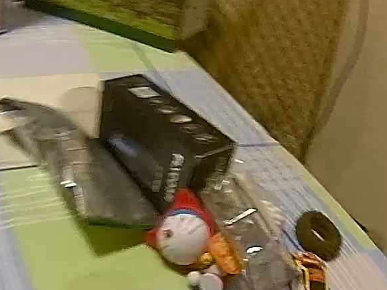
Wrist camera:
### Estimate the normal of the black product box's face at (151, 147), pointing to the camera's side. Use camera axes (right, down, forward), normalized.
(-0.74, 0.18, -0.65)

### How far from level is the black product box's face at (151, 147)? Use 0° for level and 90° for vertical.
89 deg

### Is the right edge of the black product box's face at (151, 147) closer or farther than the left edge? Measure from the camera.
closer

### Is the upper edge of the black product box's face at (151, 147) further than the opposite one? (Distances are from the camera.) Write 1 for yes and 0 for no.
0

